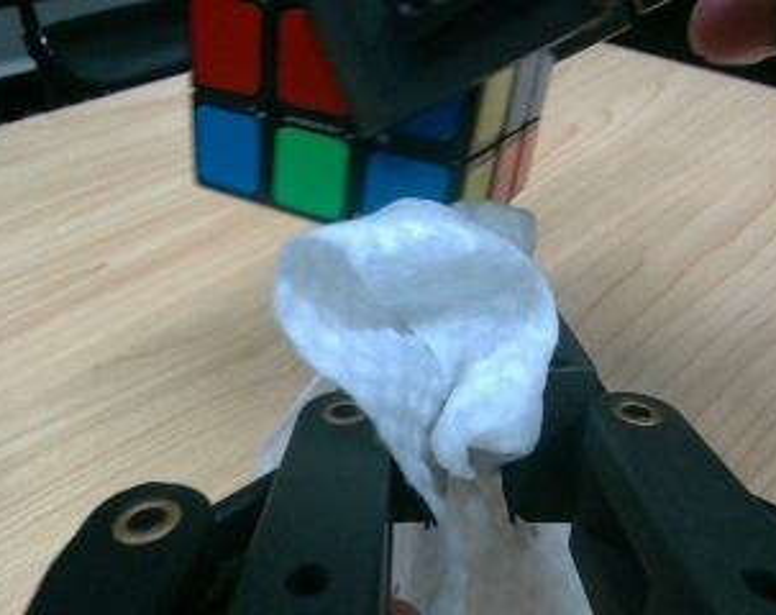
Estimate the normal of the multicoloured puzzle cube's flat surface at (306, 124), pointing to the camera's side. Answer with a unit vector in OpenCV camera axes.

[-0.43, 0.42, -0.80]

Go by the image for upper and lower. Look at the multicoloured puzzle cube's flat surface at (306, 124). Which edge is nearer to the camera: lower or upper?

upper

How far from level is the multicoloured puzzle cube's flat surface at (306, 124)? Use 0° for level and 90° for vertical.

75 deg

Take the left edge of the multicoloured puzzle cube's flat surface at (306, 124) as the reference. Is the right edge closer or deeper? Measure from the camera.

closer

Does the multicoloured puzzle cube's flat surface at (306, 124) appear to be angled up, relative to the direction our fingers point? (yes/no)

no

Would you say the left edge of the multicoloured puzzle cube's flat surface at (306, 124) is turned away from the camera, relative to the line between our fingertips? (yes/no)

yes

